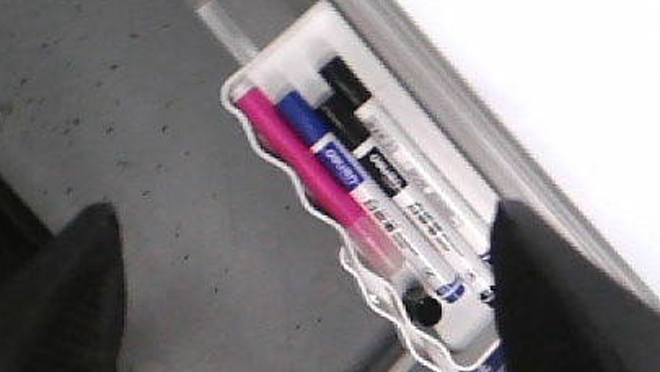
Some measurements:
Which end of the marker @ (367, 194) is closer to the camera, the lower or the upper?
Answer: upper
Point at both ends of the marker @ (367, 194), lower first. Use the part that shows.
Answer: (458, 299) and (282, 96)
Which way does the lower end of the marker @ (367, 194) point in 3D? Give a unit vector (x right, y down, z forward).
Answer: [0.66, 0.75, 0.12]
